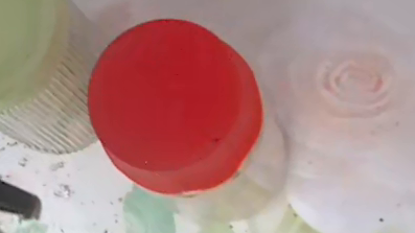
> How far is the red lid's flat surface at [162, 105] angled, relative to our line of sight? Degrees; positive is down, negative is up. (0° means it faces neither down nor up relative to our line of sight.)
-11
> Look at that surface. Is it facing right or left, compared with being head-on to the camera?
Left
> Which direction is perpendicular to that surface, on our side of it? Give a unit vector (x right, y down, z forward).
[-0.13, -0.18, -0.98]
